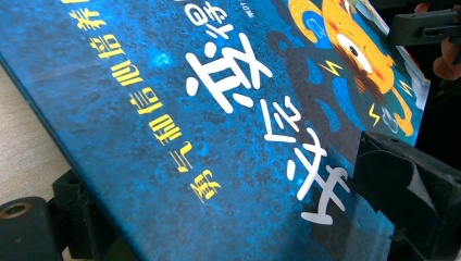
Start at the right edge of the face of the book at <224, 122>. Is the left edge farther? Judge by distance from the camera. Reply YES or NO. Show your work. Normal (right, down, forward): [0.48, -0.38, -0.79]
Result: NO
